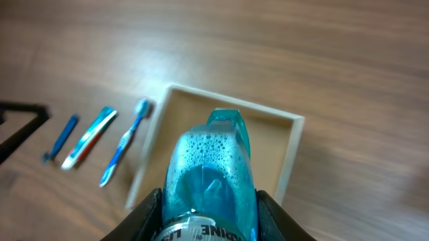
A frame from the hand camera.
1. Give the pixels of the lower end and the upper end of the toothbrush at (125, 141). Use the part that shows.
(100, 187) and (148, 100)
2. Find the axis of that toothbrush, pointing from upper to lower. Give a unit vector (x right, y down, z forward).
x=-0.49, y=0.87, z=0.00
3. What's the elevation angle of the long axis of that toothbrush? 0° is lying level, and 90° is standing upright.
1 degree.
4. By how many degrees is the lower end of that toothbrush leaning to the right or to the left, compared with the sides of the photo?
29 degrees to the left.
